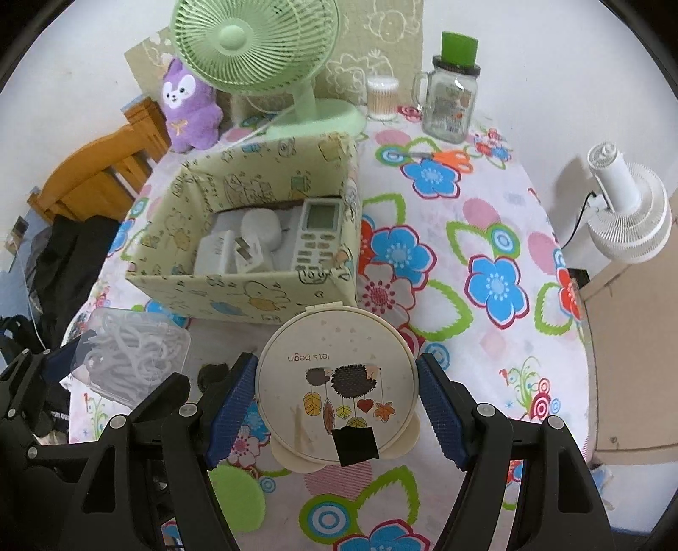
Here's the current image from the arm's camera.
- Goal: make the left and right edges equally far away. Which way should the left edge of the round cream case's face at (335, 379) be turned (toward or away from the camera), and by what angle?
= turn it toward the camera by 1°
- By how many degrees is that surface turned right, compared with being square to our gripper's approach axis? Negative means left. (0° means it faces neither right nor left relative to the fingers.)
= -1
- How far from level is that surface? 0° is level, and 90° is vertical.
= 9°
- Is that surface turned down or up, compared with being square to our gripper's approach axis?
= up
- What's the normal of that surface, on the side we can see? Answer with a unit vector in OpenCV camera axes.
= (0.00, -0.36, -0.93)
